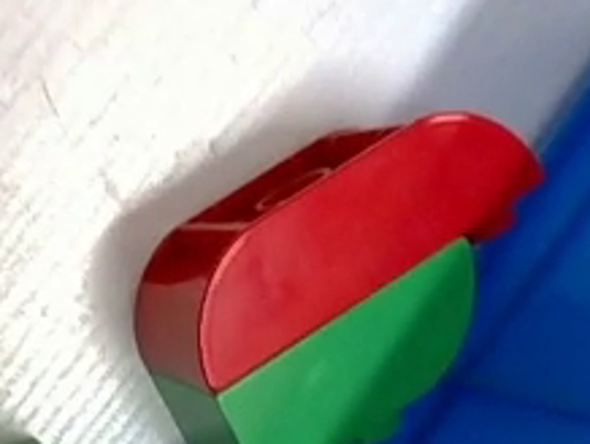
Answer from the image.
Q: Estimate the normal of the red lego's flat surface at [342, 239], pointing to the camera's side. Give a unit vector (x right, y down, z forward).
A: [0.43, -0.01, -0.90]
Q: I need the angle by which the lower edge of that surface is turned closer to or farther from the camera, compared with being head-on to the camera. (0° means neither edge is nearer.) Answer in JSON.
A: {"direction": "farther", "degrees": 1}
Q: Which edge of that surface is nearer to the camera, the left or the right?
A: Left.
